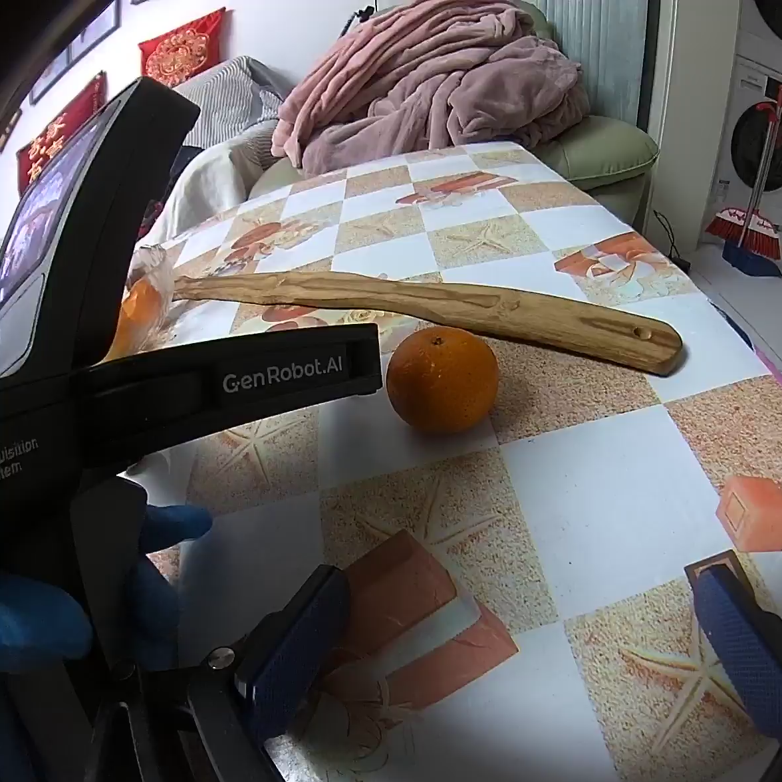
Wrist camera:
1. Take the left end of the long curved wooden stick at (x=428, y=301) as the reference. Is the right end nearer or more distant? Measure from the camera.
nearer
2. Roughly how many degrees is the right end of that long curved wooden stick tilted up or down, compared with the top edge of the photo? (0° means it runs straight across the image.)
down by 8°
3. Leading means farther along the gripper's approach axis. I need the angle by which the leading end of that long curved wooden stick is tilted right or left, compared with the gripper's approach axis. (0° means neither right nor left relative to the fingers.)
left by 75°
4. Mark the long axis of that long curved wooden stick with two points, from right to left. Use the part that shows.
(x=680, y=354) and (x=176, y=287)
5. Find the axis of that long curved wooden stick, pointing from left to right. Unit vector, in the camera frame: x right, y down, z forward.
(0.84, 0.21, -0.51)
